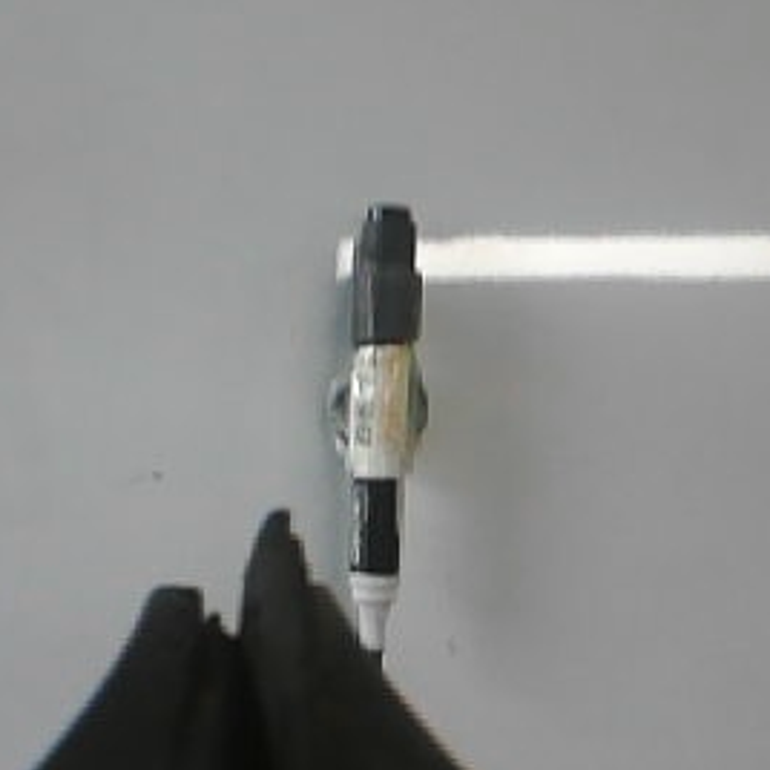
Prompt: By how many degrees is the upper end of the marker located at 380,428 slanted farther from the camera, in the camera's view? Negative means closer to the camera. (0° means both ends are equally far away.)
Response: -2

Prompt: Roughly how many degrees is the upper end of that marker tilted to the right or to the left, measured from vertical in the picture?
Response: 3 degrees to the right.

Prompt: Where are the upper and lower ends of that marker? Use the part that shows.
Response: 391,207 and 370,653

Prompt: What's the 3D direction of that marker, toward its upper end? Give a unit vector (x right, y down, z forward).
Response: [0.05, -1.00, -0.01]

